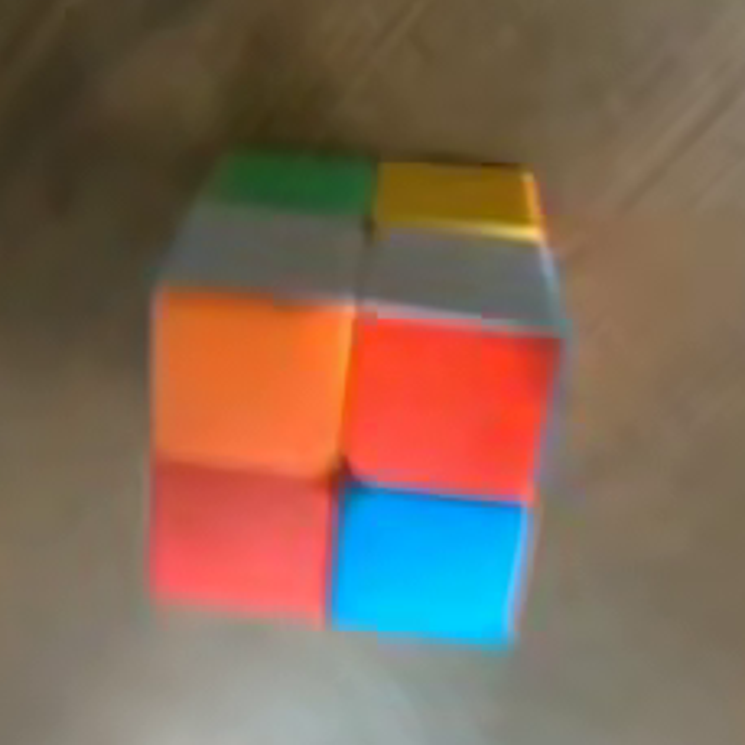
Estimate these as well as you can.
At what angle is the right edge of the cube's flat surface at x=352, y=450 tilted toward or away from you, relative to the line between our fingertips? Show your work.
Normal (right, down, forward): x=-0.07, y=0.53, z=-0.85
Line between the fingertips: x=1.00, y=0.01, z=0.00
Result: 4° toward.
